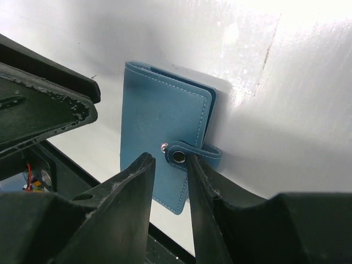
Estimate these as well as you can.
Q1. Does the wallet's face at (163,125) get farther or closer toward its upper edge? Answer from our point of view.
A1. closer

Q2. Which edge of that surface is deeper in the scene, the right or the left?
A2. left

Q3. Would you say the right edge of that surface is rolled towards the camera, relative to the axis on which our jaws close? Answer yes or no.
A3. yes

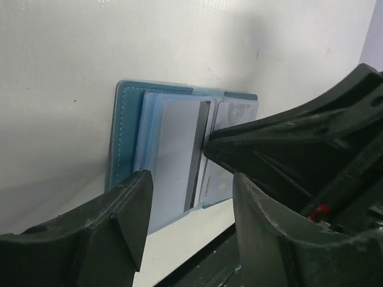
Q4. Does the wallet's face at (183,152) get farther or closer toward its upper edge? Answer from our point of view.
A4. closer

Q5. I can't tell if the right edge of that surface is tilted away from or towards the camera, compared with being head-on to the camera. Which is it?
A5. away

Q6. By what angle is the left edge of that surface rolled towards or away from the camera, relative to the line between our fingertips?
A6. 52 degrees towards

